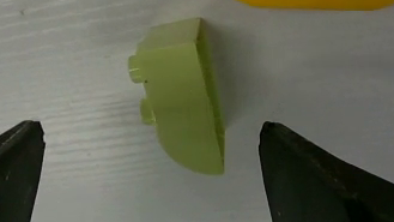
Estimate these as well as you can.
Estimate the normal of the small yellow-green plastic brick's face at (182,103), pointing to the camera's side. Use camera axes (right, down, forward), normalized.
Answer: [-0.14, 0.36, -0.92]
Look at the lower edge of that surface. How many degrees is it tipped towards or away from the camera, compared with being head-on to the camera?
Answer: away by 21 degrees
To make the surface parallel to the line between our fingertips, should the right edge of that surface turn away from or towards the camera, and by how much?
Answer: turn it away from the camera by 13 degrees
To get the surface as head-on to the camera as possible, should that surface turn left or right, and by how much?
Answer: turn it right by 10 degrees
